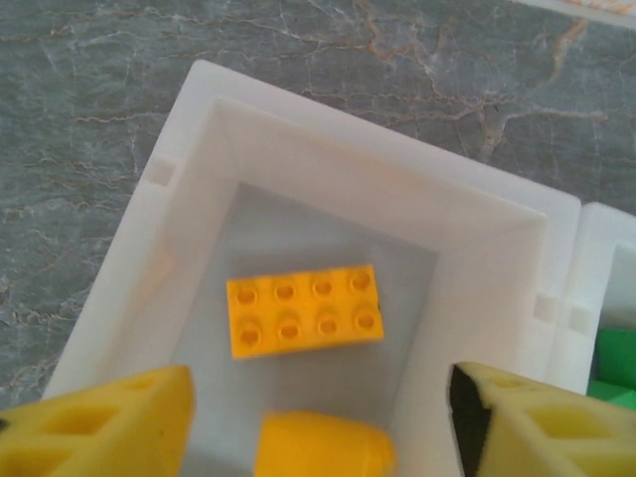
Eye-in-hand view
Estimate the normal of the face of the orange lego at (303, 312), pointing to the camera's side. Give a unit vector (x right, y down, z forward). (0.11, -0.22, -0.97)
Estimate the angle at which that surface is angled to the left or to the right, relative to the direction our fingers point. 9 deg right
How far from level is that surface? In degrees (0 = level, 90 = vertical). 2 deg
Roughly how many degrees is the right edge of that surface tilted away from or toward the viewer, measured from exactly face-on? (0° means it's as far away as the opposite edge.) 4 deg away
